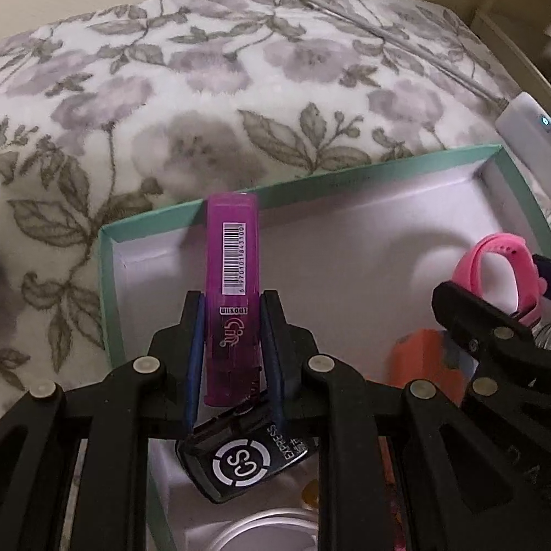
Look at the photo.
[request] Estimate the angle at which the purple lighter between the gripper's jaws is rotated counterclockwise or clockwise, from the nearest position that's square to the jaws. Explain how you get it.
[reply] Ends: upper (231, 192); lower (233, 406)
Axis, lower to upper (right, down, forward): (-0.03, -1.00, 0.03)
Fingers: (-0.14, -0.43, 0.89)
Result: 1° CCW
